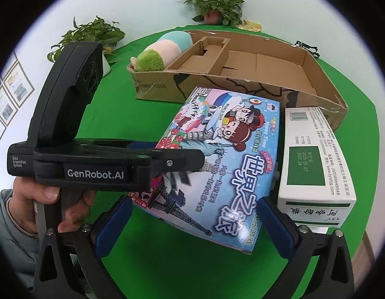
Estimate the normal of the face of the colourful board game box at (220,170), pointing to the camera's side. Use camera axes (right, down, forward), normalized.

[-0.17, -0.55, -0.82]

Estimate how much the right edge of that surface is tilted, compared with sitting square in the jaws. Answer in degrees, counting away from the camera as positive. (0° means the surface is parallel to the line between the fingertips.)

-10

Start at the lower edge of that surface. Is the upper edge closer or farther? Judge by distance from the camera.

farther

